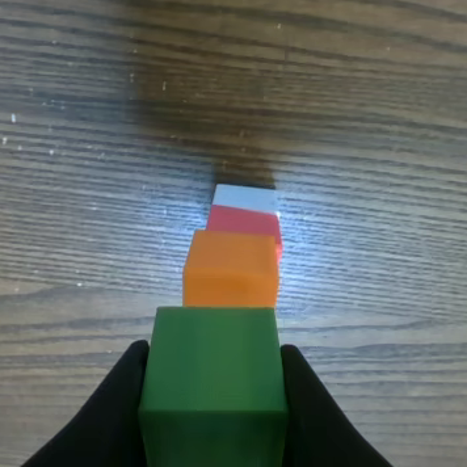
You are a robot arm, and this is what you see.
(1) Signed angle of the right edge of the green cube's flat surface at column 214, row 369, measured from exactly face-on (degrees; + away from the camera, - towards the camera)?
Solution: -2
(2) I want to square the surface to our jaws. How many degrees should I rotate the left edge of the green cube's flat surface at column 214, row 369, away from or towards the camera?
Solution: Turn it 2 deg towards the camera
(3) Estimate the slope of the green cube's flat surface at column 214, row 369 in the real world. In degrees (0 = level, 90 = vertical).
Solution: 74 deg
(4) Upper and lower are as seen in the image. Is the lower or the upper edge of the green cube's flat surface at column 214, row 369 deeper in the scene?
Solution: Upper
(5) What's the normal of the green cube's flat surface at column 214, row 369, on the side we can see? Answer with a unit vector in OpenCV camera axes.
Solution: x=0.00, y=-0.78, z=-0.63
